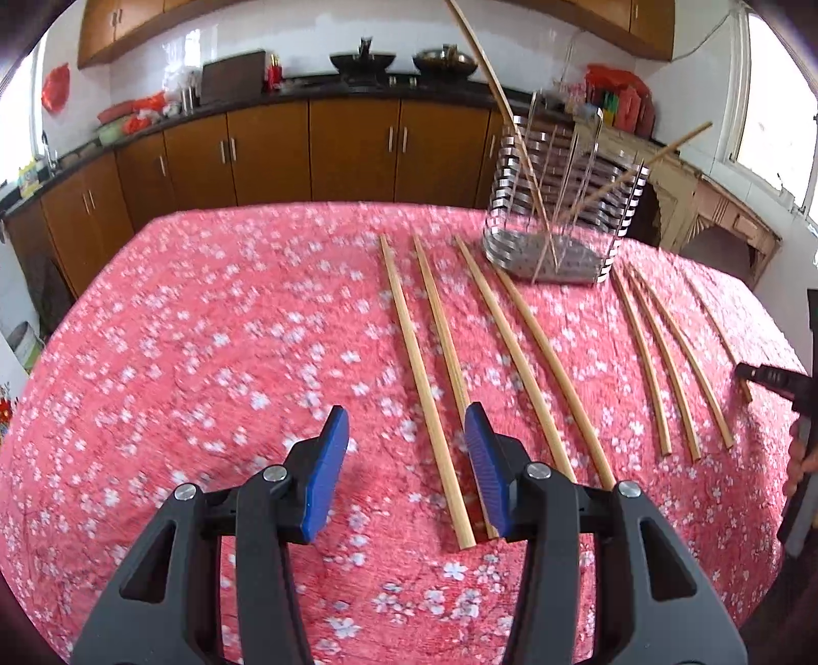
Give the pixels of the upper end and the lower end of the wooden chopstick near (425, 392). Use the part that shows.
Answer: (382, 234) and (467, 548)
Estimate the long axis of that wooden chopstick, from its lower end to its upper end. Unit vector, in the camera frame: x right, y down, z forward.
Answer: x=-0.19, y=-0.69, z=0.70
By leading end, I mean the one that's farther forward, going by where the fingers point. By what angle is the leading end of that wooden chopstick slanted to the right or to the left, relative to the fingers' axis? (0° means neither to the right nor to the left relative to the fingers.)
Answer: 12° left.
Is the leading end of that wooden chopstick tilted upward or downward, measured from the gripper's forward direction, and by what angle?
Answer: 29° up.
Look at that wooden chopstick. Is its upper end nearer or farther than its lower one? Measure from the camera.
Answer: Farther.
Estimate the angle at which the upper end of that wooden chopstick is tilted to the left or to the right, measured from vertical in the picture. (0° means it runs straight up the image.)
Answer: 15° left.
